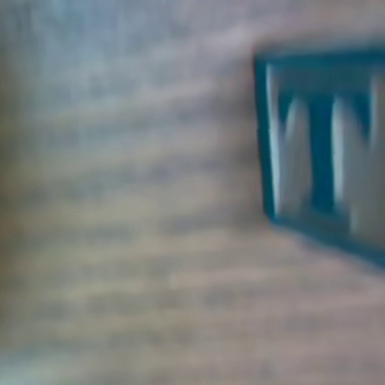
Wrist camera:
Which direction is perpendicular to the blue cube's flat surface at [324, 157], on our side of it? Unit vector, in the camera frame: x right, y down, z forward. (-0.91, 0.23, -0.35)
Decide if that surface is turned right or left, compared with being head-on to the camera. Left
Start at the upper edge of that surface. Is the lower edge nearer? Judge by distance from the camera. No
